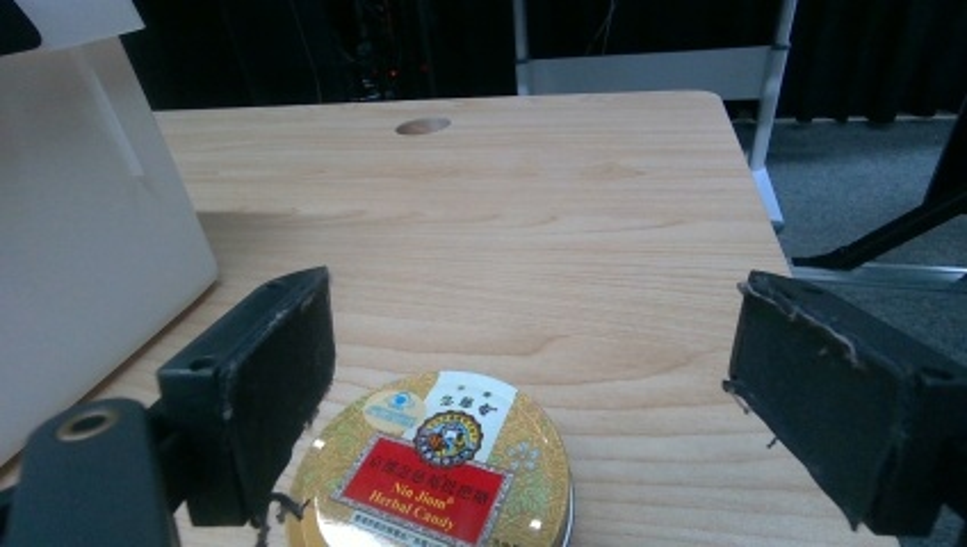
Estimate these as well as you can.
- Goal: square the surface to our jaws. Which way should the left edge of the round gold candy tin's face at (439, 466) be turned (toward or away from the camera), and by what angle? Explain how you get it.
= Normal (right, down, forward): [-0.10, -0.82, -0.57]
Line between the fingertips: [1.00, 0.01, 0.01]
Result: turn it toward the camera by 6°
